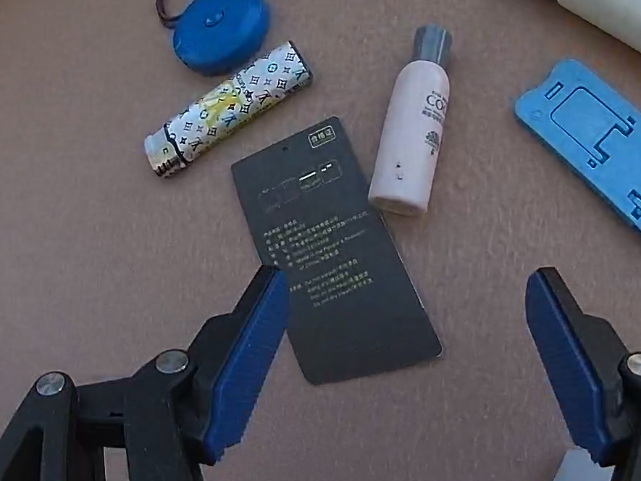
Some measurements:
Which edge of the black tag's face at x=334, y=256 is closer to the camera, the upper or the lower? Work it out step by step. Normal (right, down, forward): (-0.32, -0.18, -0.93)
Result: lower
